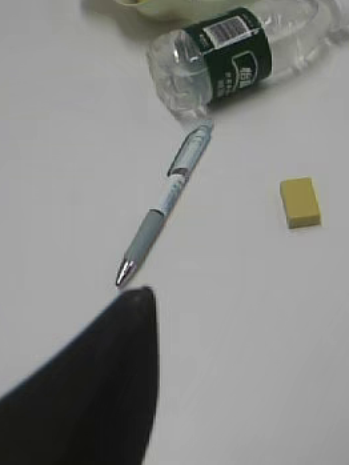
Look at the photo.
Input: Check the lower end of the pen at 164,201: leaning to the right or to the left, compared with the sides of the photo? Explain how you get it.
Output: Ends: lower 119,287; upper 208,119
Result: To the left.
